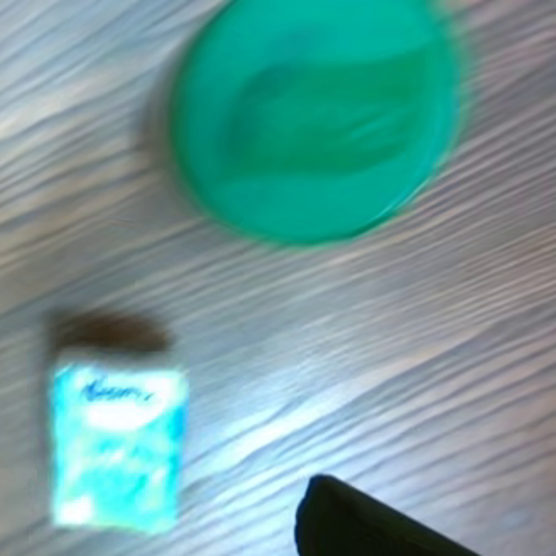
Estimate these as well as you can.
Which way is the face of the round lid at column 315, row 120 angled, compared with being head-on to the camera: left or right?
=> right
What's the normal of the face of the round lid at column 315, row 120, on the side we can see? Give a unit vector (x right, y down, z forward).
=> x=0.29, y=0.26, z=-0.92
